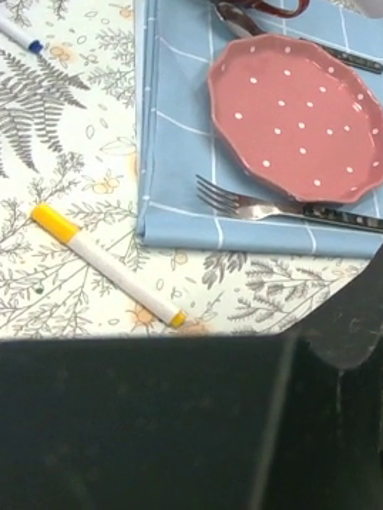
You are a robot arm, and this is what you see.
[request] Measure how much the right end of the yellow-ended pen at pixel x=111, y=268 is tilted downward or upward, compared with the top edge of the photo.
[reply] 39 degrees downward
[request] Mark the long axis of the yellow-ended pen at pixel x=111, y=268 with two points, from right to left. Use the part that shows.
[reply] x=181, y=324 and x=36, y=207
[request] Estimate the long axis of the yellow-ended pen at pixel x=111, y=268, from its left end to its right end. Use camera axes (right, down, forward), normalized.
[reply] x=0.74, y=0.67, z=-0.03
